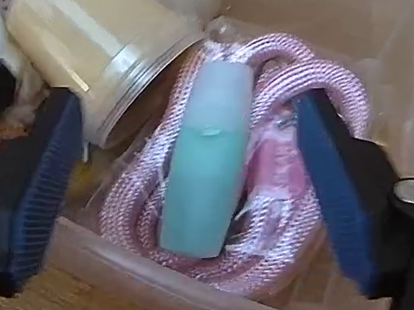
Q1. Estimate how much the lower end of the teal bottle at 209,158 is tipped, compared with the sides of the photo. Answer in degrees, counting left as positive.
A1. 12

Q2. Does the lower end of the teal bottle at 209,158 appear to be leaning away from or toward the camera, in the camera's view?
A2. toward

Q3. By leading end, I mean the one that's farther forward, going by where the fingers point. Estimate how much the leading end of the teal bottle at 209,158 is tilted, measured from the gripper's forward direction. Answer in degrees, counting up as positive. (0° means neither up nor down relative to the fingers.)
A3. 45

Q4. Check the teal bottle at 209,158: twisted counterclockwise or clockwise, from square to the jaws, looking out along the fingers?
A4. clockwise

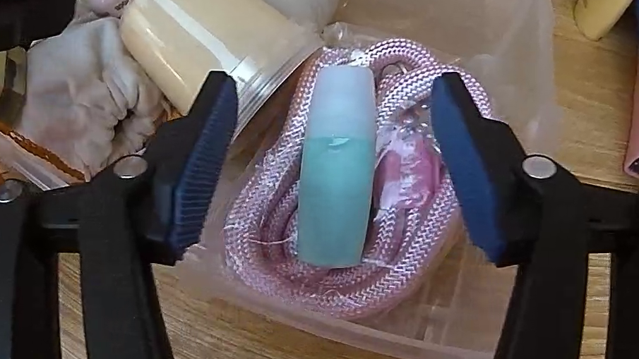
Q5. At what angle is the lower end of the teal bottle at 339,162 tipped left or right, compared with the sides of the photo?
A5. left by 3°

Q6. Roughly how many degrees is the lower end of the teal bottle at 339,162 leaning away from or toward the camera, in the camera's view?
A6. toward by 8°

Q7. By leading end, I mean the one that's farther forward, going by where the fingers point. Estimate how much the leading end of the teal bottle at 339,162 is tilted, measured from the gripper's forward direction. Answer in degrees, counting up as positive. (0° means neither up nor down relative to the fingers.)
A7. 43

